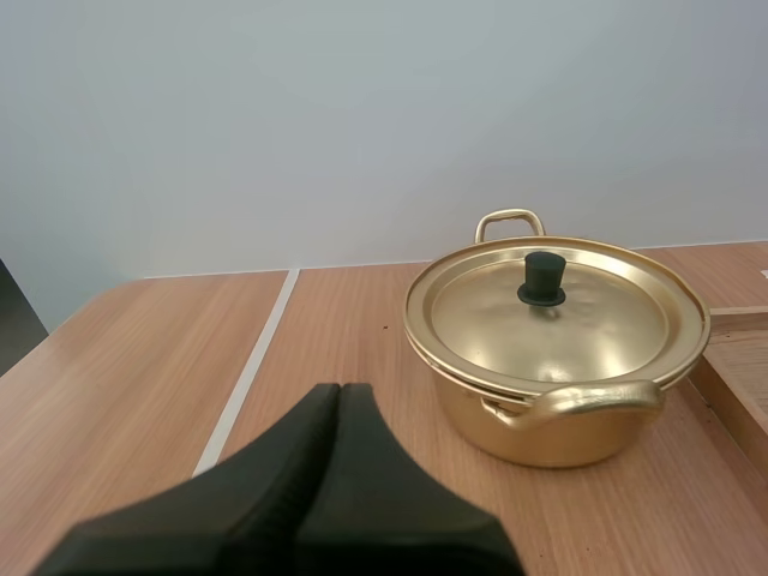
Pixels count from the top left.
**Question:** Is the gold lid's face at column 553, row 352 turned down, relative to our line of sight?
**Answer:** No

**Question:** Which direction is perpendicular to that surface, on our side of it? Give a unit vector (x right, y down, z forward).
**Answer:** x=-0.12, y=-0.84, z=-0.52

